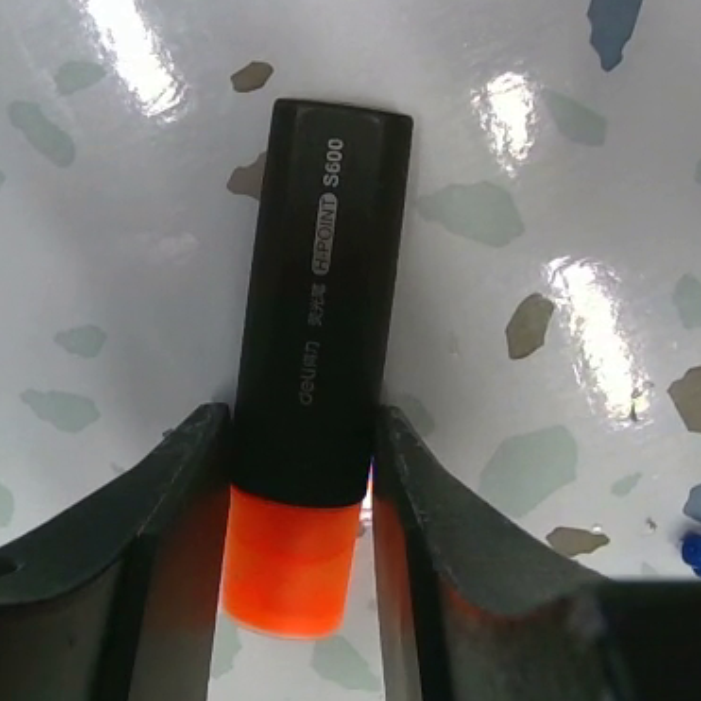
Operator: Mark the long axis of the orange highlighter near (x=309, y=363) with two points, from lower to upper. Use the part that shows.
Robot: (x=276, y=636) and (x=341, y=105)
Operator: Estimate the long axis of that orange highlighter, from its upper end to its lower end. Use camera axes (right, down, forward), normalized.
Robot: [-0.13, 0.96, 0.25]
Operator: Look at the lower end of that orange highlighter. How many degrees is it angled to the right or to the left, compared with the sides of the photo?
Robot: 7° left
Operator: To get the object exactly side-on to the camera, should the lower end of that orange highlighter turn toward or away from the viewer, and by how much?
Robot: turn it 18° toward the viewer
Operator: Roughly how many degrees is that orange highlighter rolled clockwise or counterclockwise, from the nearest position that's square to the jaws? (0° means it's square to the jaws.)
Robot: 8° CW
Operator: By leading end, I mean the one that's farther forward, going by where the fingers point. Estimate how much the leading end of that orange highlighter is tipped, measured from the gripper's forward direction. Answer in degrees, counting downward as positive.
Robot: -53
